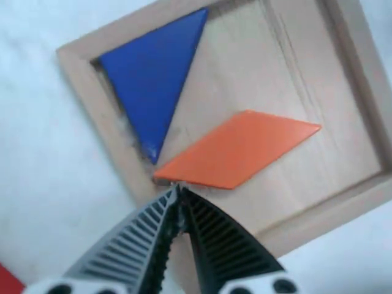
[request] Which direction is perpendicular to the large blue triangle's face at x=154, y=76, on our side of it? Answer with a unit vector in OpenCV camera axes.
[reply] (0.04, 0.08, -1.00)
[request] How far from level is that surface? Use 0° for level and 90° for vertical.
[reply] 2°
